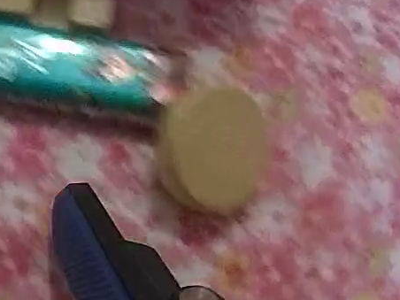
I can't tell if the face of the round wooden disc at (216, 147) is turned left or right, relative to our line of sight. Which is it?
right
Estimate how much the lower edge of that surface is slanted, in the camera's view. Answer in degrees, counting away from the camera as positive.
0
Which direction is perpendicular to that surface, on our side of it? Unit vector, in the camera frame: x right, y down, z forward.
x=0.46, y=0.00, z=-0.89
